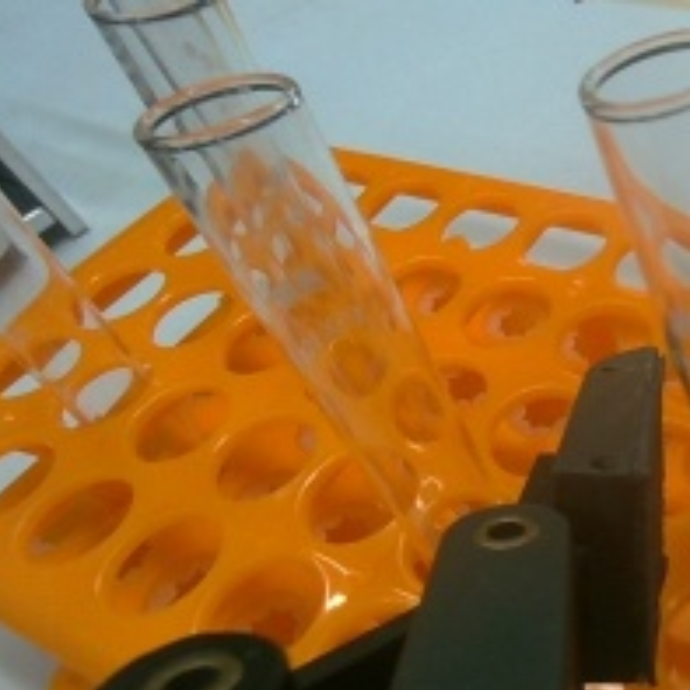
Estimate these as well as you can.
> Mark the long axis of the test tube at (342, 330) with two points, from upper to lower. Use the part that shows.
(194, 85) and (466, 533)
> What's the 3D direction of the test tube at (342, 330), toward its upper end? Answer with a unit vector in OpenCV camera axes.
[-0.38, -0.69, -0.62]
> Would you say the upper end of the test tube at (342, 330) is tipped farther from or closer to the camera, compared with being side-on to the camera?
closer
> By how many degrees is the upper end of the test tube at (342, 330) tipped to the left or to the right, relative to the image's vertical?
left by 31 degrees
